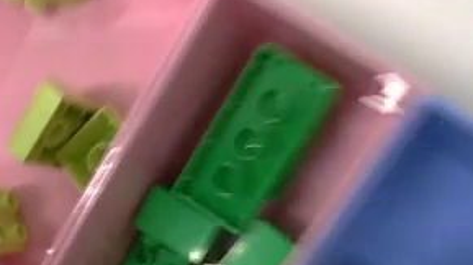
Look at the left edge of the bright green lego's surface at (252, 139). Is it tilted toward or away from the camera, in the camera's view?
Away.
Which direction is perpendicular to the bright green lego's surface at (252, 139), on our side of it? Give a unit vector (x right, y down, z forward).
(-0.23, -0.09, -0.97)
